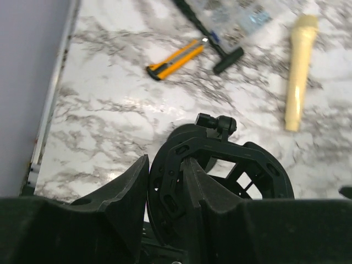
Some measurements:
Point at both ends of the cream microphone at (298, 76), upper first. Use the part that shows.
(306, 14) and (291, 130)
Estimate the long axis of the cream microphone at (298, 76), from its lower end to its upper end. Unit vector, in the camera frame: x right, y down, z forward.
(0.09, -0.99, -0.07)
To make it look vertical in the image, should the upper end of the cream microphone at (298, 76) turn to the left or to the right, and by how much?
turn it to the left by 7 degrees
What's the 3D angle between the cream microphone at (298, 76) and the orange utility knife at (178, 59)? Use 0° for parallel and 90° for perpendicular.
50 degrees
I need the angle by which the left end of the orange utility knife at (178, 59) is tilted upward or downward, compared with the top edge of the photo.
downward by 34 degrees
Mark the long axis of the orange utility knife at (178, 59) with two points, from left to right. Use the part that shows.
(150, 78) and (207, 39)
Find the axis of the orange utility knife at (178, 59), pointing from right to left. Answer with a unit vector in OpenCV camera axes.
(-0.82, 0.58, -0.06)
